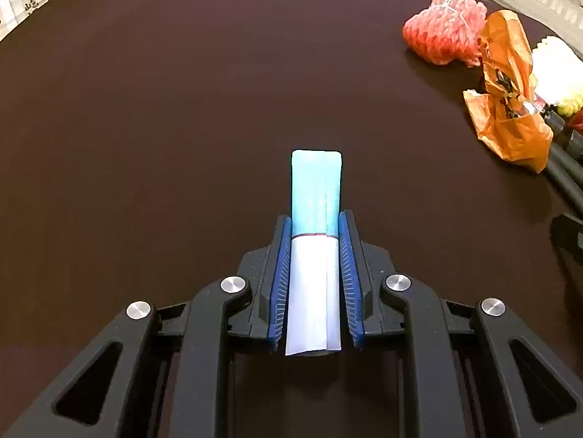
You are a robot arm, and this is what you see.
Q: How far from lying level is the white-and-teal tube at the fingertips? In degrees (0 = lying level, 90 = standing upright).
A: 0 degrees.
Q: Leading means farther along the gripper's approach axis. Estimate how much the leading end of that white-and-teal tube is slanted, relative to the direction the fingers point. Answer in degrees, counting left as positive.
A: -1
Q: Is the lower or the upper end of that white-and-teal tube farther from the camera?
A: Upper.
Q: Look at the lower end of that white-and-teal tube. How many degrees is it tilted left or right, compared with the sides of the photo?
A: Left by 1 degree.
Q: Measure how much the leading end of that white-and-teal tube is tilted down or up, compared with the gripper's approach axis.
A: Up by 34 degrees.
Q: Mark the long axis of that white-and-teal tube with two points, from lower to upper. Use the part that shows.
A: <312, 355> and <315, 151>
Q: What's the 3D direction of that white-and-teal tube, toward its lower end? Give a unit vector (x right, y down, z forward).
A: [-0.06, 0.88, -0.47]
